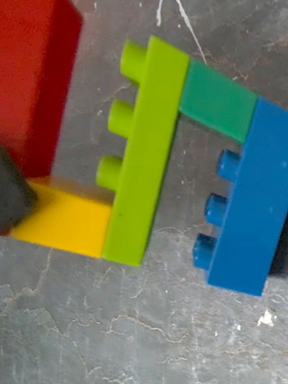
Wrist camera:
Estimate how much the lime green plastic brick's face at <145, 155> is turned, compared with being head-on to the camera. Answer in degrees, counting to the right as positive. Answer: -8
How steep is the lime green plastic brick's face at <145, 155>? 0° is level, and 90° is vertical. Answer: 58°
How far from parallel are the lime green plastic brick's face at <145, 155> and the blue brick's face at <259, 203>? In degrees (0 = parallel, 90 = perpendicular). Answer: 4°
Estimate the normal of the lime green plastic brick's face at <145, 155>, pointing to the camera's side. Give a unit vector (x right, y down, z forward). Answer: x=-0.14, y=0.10, z=-0.98
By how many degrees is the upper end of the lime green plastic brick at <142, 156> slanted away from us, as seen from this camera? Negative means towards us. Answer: -3
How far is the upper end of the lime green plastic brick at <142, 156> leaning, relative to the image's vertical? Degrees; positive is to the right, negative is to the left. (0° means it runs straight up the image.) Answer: 10
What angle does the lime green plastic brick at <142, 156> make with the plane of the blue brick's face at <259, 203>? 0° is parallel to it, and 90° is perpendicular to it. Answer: 2°
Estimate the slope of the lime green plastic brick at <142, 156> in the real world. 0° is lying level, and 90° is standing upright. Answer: 3°
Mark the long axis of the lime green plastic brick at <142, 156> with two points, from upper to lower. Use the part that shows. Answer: <163, 41> and <122, 263>
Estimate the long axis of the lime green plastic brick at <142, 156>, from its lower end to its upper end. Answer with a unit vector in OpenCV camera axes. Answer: x=0.24, y=-0.96, z=-0.12
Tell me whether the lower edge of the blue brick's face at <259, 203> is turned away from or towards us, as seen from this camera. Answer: Away
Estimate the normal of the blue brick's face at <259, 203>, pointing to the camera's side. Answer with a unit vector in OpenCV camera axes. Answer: x=-0.09, y=0.14, z=-0.99
